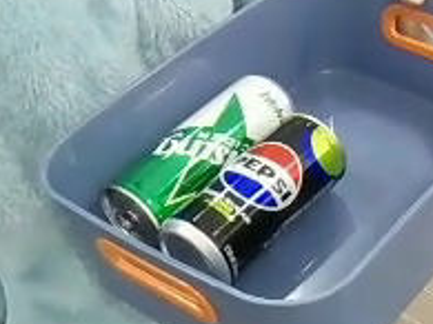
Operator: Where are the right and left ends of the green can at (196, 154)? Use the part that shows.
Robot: (280, 85) and (114, 226)
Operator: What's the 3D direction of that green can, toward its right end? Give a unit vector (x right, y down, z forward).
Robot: x=0.65, y=-0.58, z=0.48
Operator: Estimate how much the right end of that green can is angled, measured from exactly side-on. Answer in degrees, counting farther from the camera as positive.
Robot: 29
